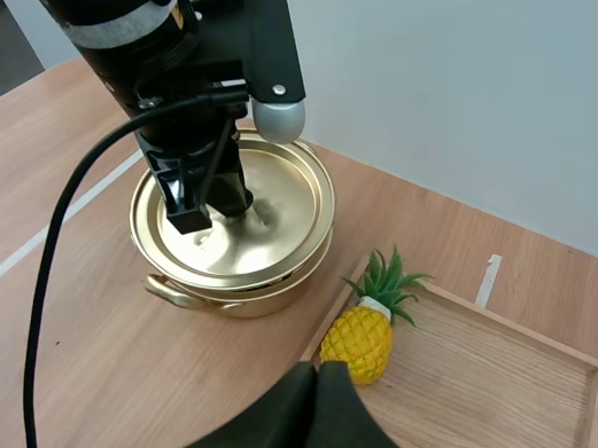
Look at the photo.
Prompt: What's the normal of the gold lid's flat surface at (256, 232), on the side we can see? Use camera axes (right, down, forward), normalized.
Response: [-0.14, -0.56, -0.82]

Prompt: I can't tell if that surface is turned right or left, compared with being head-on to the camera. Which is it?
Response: Left

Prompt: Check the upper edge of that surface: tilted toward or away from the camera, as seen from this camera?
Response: Away

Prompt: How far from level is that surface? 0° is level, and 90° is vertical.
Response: 8°

